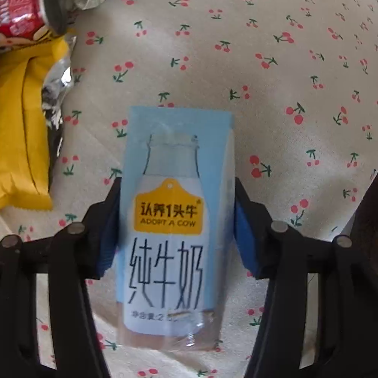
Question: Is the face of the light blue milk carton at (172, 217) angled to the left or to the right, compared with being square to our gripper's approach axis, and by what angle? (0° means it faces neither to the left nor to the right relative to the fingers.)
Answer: 1 degree left

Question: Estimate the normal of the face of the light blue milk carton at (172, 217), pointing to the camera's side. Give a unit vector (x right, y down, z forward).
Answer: (0.05, -0.10, -0.99)

